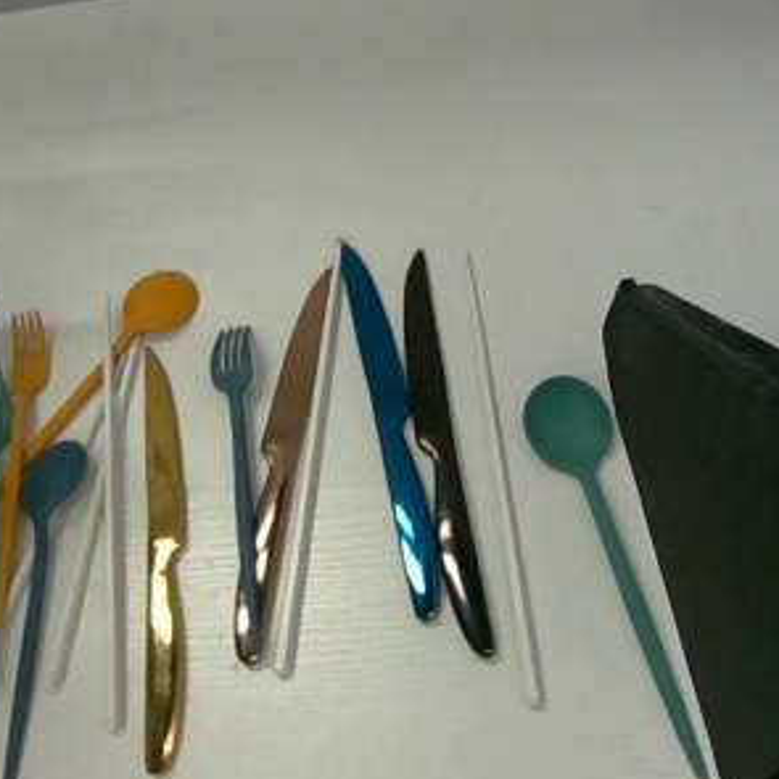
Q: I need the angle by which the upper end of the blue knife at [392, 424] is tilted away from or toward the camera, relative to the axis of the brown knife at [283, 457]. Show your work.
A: Ends: upper [353, 244]; lower [434, 618]
Axis, lower to upper (right, down, forward): x=-0.18, y=-0.87, z=0.46
Other ends: upper [317, 267]; lower [245, 663]
Other axis, lower to upper: x=0.12, y=-0.90, z=0.42
Result: Away by 3°
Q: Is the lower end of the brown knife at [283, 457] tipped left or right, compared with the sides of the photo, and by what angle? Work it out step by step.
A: Ends: lower [245, 663]; upper [317, 267]
Result: Left by 10°
